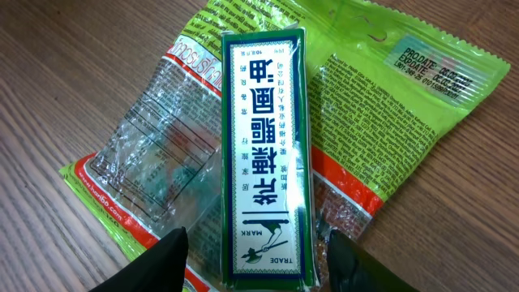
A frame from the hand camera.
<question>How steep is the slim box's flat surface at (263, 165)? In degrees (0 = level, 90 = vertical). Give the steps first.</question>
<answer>Normal (right, down, forward): [-0.11, -0.11, -0.99]
Up: [-0.15, -0.16, -0.98]
Result: 4°</answer>
